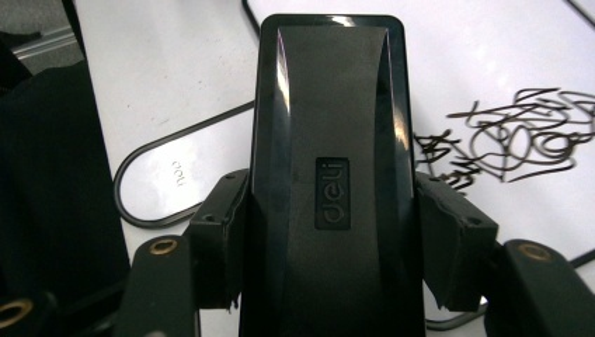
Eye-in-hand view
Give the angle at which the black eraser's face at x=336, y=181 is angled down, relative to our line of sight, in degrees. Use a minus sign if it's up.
-13
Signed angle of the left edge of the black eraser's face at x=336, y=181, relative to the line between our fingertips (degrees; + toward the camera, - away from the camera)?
-3
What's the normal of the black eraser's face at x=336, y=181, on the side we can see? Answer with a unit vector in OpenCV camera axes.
x=-0.05, y=-0.27, z=-0.96
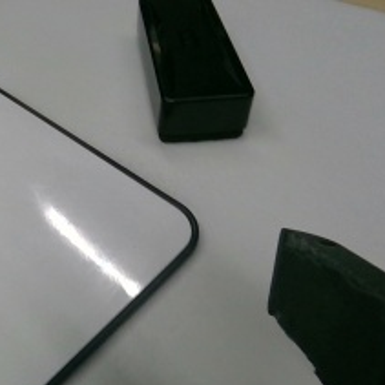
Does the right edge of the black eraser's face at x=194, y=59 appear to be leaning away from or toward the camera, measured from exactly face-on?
away from the camera
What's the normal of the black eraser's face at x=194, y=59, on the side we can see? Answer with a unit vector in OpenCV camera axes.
x=0.12, y=-0.64, z=-0.76
